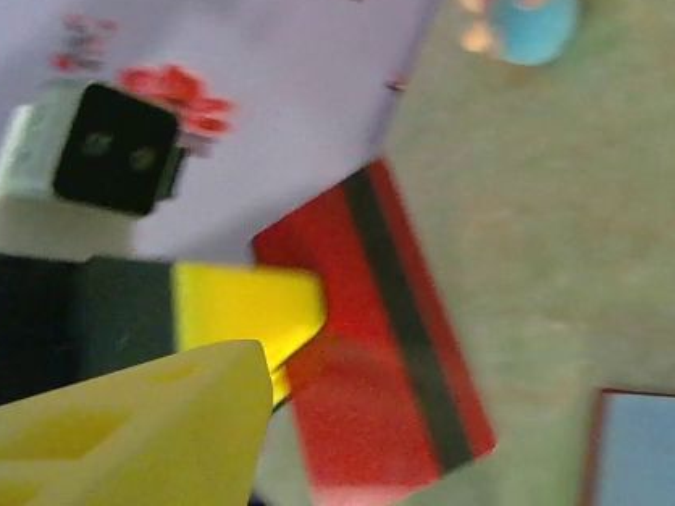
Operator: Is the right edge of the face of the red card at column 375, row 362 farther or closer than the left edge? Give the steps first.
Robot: Normal (right, down, forward): [-0.61, -0.10, -0.79]
Result: Closer
